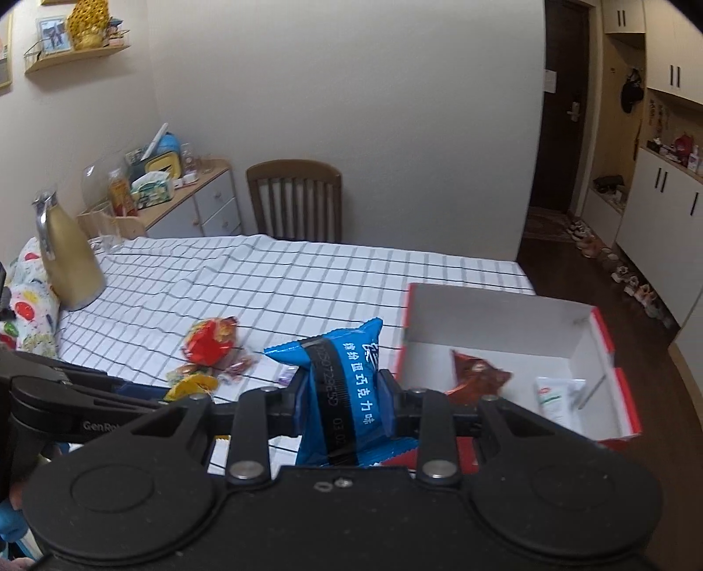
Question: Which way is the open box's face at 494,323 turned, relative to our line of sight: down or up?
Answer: Down.

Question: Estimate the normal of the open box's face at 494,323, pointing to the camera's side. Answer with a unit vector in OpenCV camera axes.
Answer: x=-0.23, y=0.54, z=-0.81

